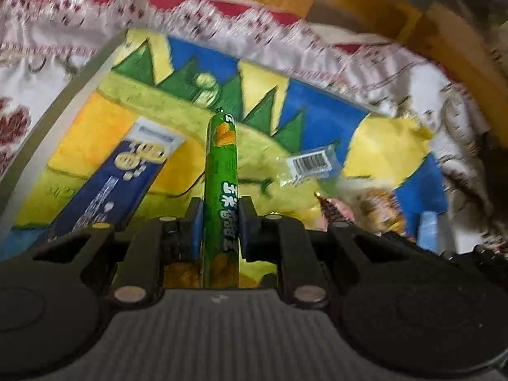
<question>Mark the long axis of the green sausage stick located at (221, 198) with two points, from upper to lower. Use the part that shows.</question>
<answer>(222, 108) and (220, 287)</answer>
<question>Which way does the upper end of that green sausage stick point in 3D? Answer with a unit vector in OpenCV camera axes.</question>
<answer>[-0.05, -0.86, 0.50]</answer>
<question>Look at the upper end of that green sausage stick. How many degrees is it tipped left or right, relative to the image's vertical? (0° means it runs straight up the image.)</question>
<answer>1 degree right</answer>
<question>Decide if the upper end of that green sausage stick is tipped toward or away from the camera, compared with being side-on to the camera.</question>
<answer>away from the camera</answer>
